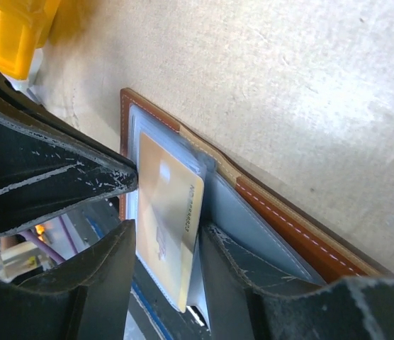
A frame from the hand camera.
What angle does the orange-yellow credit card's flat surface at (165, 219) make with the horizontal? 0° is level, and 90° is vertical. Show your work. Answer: Normal (right, down, forward): x=-0.78, y=0.21, z=-0.58
Up: x=-0.78, y=0.28, z=-0.57
Result: 4 degrees
